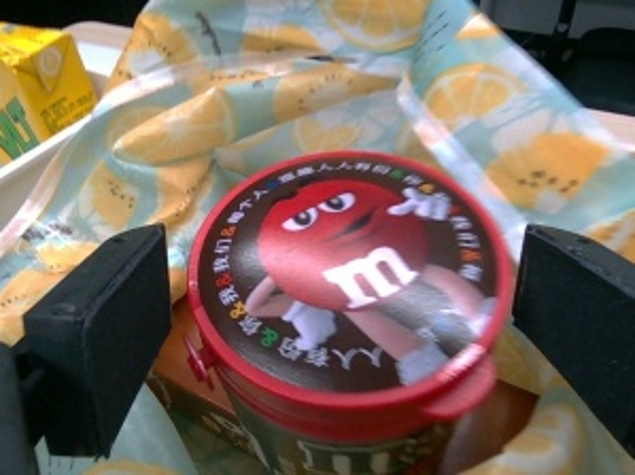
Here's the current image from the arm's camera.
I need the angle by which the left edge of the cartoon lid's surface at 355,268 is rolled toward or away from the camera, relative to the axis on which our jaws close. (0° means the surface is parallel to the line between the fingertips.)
7° away from the camera
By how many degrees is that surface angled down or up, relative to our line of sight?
34° up
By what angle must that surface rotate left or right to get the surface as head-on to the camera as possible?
turn it 2° right
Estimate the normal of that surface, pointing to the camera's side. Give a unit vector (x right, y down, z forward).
[-0.09, -0.61, -0.79]
